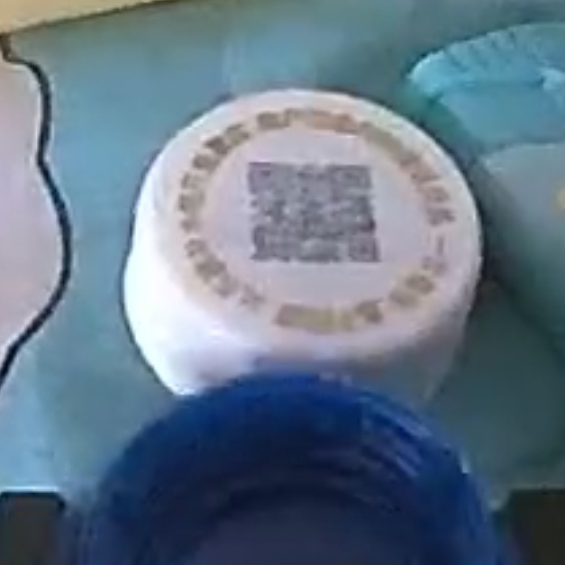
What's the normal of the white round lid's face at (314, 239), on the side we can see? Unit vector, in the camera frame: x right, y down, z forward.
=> (0.10, -0.55, -0.83)
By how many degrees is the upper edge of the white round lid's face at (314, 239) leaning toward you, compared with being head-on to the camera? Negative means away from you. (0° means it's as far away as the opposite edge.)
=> -35
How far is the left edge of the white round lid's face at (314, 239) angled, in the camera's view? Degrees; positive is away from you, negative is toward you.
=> -8
